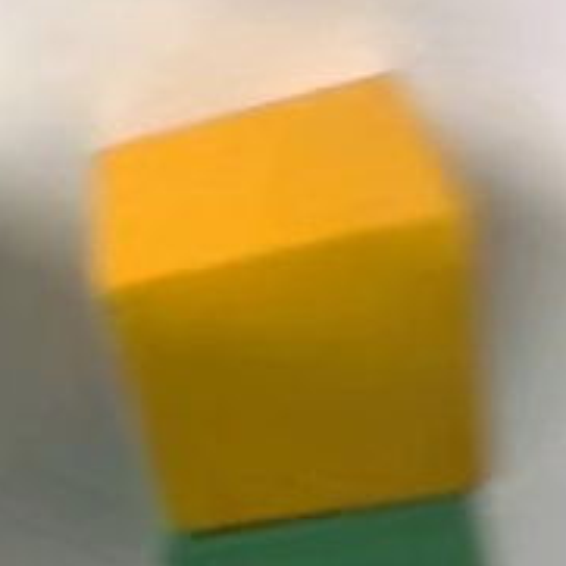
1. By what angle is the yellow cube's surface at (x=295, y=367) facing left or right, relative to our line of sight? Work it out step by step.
Normal (right, down, forward): (0.12, 0.46, -0.88)
Result: Right by 8°
